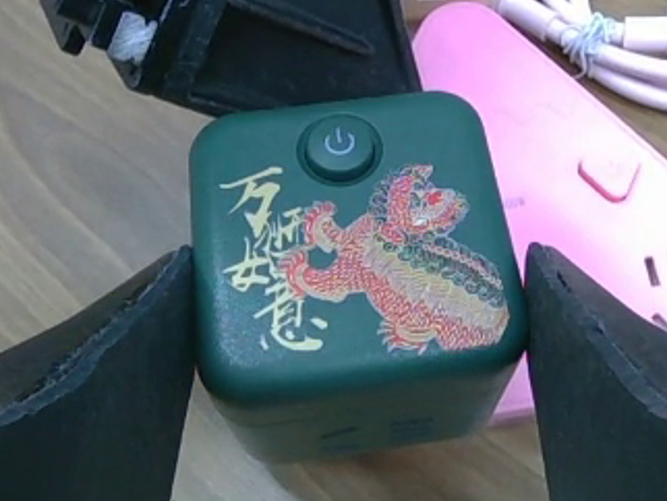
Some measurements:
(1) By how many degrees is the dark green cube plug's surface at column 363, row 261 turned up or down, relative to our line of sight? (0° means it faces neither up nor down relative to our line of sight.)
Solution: 20° up
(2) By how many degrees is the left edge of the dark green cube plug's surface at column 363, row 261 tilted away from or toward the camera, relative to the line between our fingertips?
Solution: 2° toward the camera
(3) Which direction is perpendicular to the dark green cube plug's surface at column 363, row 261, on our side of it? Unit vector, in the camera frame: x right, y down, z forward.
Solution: (-0.03, -0.36, -0.93)
